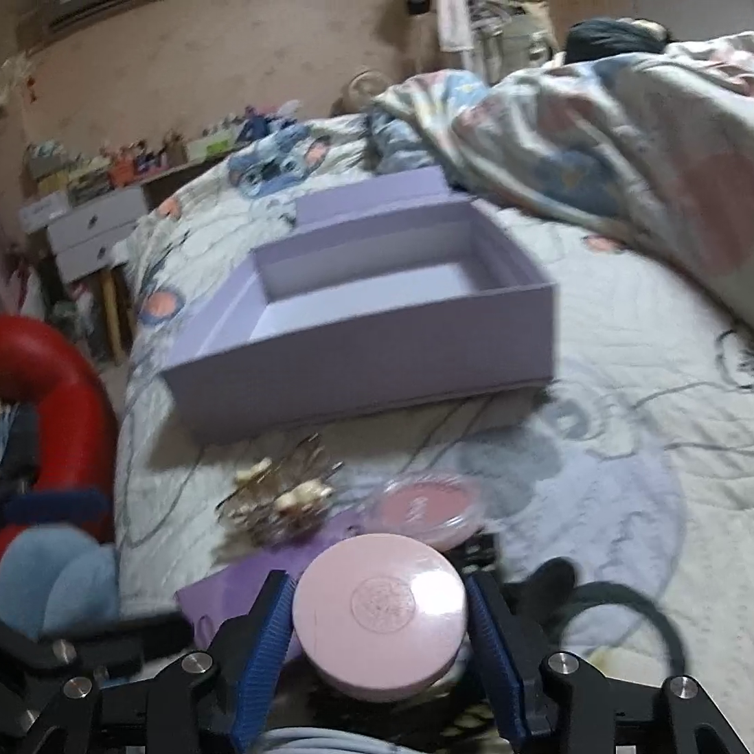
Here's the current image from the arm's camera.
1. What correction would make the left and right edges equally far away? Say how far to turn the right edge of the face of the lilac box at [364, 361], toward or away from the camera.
Turn it away from the camera by 2 degrees
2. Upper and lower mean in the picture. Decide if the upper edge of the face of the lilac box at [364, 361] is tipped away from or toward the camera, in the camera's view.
Toward
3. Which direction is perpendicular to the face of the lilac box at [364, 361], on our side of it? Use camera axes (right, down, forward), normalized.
(-0.01, 0.55, -0.84)
